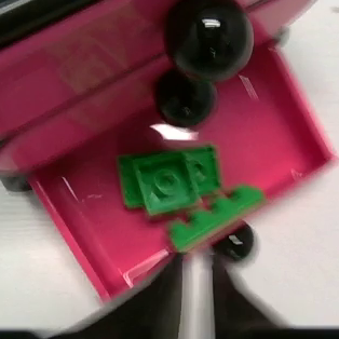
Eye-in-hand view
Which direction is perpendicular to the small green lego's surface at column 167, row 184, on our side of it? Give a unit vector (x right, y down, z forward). (0.08, -0.21, -0.97)
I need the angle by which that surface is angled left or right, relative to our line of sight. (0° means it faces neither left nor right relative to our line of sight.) right by 4°
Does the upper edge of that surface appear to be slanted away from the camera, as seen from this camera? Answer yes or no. yes
